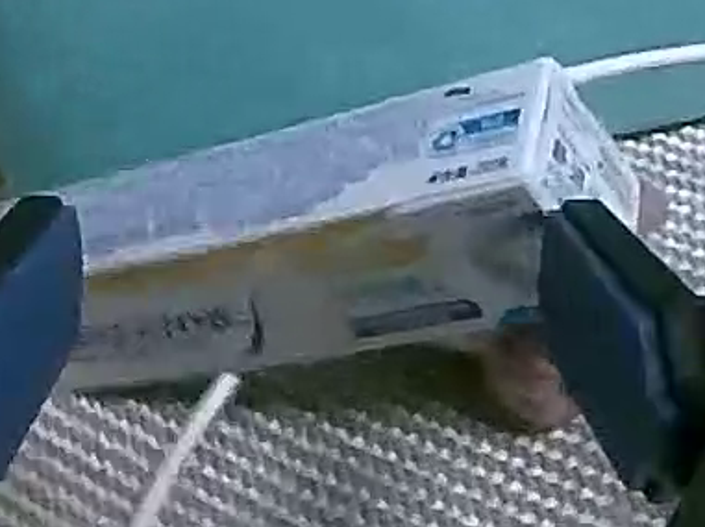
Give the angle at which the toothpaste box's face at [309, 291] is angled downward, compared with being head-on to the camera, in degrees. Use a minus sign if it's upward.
52
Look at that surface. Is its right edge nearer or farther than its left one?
Nearer.
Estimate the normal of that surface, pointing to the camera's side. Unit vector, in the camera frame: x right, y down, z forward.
x=-0.26, y=0.75, z=-0.61
